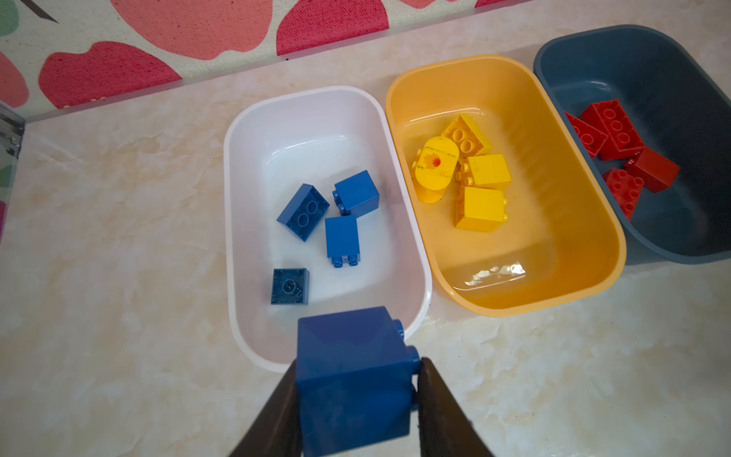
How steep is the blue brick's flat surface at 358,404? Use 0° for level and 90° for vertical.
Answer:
35 degrees
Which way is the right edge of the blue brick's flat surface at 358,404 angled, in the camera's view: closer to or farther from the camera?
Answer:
farther
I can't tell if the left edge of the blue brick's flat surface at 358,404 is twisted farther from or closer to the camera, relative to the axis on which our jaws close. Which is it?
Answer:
closer
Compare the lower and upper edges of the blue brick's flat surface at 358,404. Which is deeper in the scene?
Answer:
lower
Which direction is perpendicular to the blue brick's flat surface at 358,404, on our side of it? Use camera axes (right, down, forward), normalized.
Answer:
(0.19, 0.24, -0.95)
